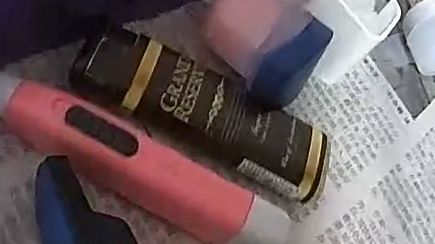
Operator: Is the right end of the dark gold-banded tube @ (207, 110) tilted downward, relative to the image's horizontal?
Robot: Yes.
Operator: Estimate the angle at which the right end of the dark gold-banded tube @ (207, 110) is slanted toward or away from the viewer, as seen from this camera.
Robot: Away by 15 degrees.
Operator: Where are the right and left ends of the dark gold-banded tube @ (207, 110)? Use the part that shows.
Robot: (330, 175) and (80, 47)
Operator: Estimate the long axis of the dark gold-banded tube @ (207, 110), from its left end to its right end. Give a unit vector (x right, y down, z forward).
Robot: x=0.86, y=0.43, z=0.26
